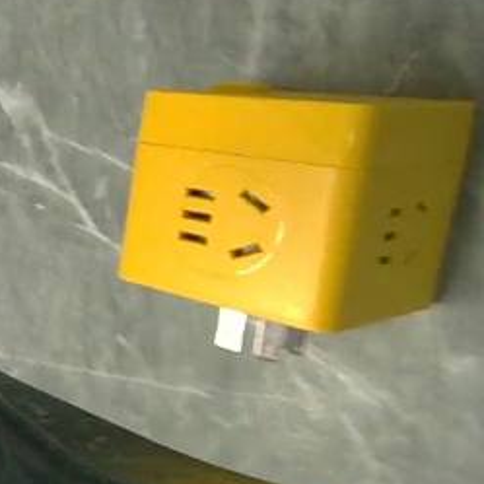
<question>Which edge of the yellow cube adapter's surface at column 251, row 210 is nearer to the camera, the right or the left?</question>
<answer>The right edge.</answer>
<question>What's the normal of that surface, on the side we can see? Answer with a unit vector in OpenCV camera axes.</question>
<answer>[-0.47, 0.08, -0.88]</answer>
